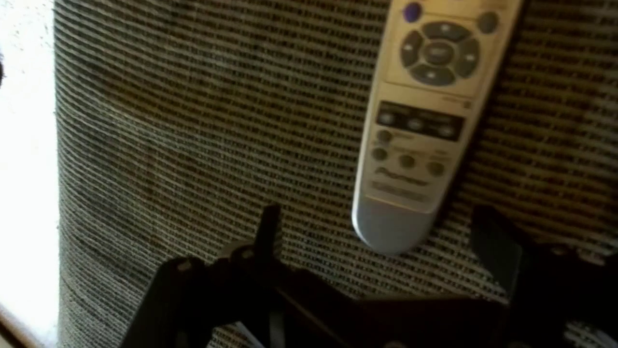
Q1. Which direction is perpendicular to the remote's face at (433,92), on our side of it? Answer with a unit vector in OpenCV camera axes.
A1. [-0.35, 0.22, -0.91]

